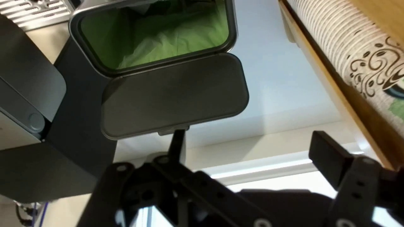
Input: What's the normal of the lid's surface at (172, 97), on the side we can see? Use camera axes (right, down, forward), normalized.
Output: x=-0.20, y=-0.39, z=-0.90
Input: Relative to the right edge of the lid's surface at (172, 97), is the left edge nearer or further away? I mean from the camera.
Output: further away
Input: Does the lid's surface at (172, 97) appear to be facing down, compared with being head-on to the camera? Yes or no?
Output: no
